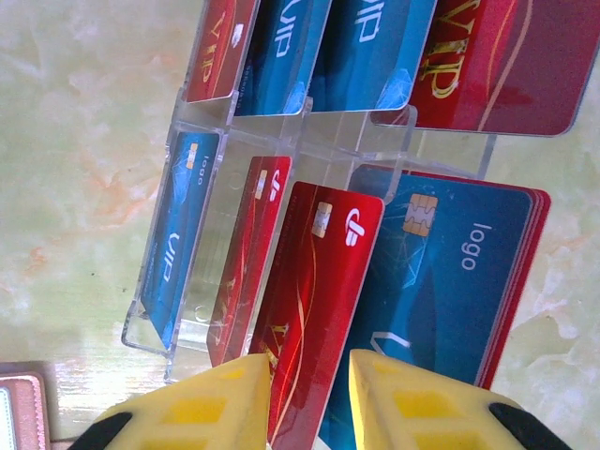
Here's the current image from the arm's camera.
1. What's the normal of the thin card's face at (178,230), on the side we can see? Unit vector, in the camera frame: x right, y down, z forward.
x=-0.78, y=-0.15, z=-0.60
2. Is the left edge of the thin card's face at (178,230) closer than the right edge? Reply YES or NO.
NO
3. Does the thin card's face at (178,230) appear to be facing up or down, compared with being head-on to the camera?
Up.
